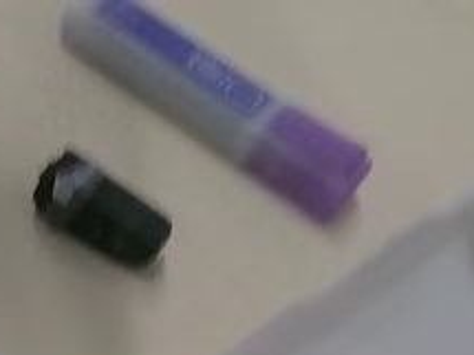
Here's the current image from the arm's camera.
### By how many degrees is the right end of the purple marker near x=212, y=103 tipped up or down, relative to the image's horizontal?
31 degrees down

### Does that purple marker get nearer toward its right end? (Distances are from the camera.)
Yes

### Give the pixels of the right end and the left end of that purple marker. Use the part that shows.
x=357, y=191 and x=65, y=14

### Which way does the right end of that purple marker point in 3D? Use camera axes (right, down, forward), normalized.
x=0.84, y=0.52, z=-0.15

